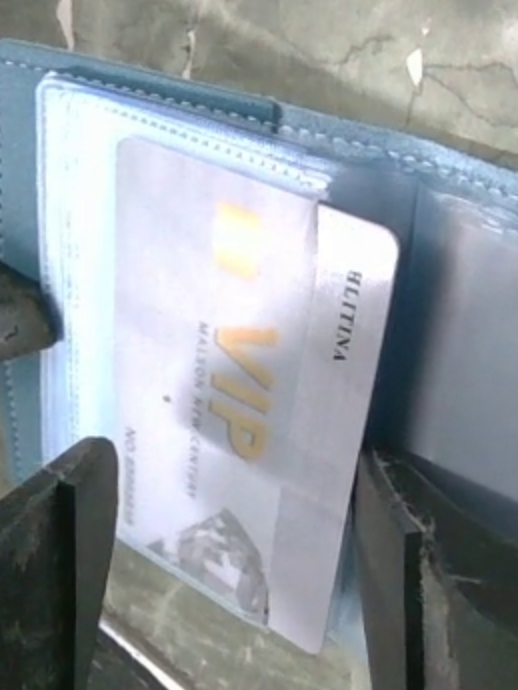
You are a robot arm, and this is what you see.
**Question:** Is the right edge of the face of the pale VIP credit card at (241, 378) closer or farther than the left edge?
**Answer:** Closer.

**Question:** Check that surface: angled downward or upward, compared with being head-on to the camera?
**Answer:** Down.

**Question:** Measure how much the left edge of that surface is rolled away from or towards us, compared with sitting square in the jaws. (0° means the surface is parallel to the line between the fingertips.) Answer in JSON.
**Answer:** {"direction": "away", "degrees": 35}

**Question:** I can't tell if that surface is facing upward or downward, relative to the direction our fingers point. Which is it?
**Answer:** Up.

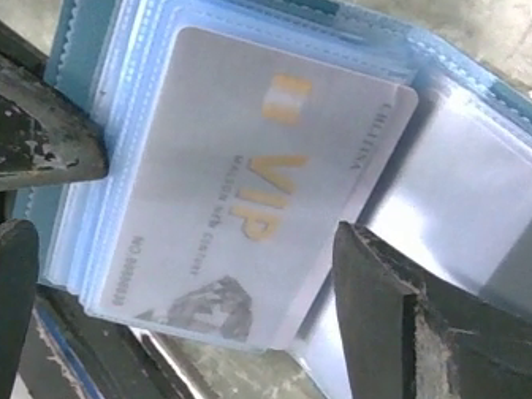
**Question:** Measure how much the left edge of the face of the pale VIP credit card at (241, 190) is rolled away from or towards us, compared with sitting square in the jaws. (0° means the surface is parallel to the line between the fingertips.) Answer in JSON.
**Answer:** {"direction": "towards", "degrees": 2}

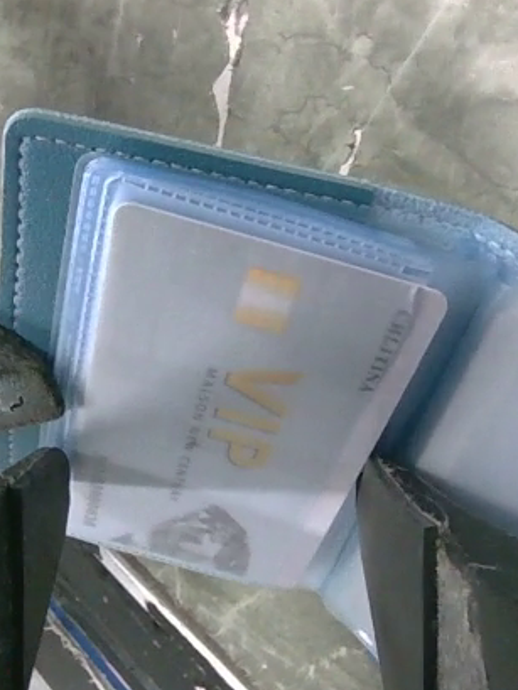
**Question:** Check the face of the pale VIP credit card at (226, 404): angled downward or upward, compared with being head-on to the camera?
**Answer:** Down.

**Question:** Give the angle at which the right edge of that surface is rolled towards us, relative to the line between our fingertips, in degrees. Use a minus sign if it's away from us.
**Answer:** 9

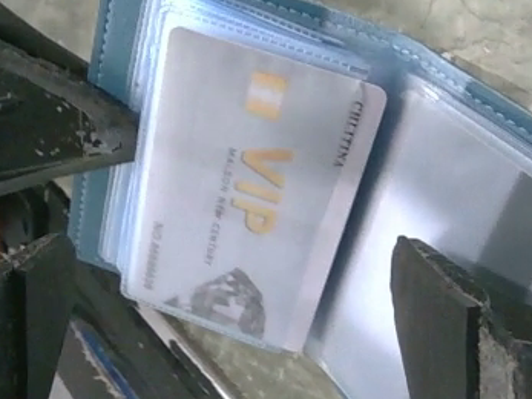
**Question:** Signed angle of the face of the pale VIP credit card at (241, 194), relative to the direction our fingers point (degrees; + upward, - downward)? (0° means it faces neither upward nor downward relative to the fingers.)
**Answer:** 23

